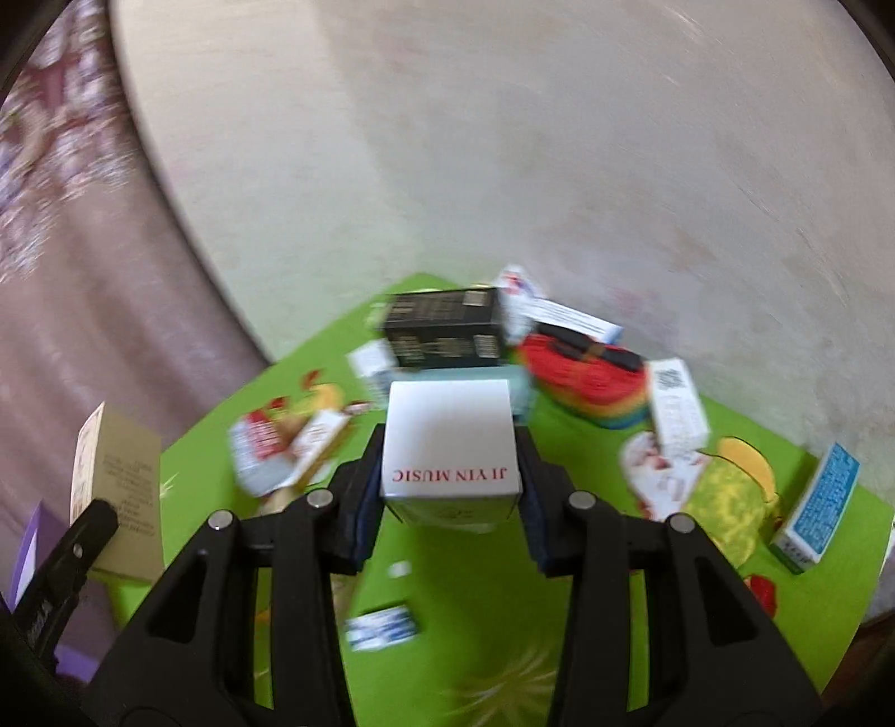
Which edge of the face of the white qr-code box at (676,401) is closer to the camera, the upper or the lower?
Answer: lower
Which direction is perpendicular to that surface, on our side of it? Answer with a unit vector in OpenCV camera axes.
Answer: [-0.30, -0.69, -0.66]
